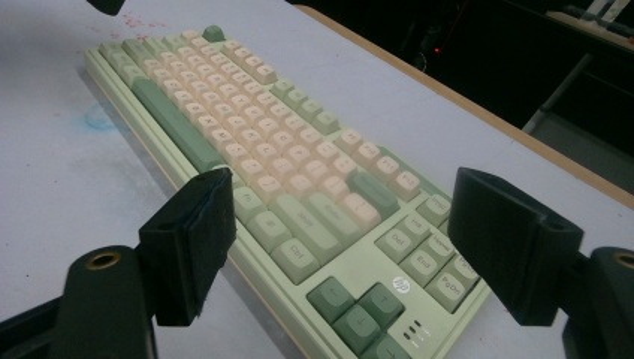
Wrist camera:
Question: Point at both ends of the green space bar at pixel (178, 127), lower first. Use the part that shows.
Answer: (215, 168) and (136, 80)

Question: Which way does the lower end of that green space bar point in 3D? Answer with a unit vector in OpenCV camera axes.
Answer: [0.66, 0.61, -0.43]

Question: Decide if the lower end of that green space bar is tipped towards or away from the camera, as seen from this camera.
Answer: towards

